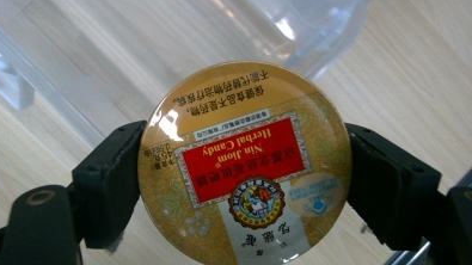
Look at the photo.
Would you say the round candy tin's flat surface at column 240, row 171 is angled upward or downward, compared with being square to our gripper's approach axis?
Up.
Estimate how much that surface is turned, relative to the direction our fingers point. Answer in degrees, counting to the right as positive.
1
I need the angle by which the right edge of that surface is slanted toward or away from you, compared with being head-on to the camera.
6° away.
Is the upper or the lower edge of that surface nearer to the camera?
Upper.
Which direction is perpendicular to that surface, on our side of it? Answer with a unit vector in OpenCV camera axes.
x=0.08, y=0.12, z=-0.99
